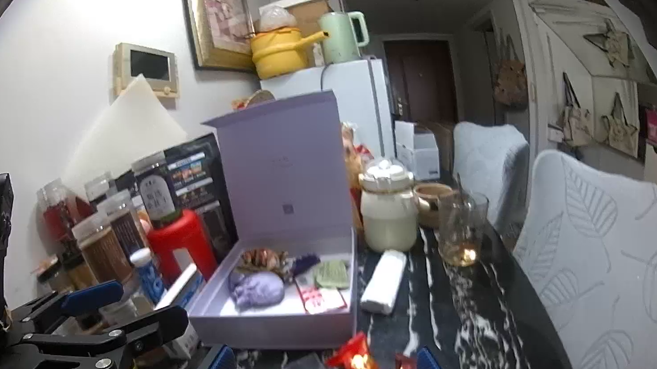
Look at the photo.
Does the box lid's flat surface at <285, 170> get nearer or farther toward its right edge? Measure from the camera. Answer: Nearer
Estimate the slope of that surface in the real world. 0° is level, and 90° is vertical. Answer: 82 degrees
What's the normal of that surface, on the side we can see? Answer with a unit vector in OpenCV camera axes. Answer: x=-0.12, y=0.15, z=-0.98
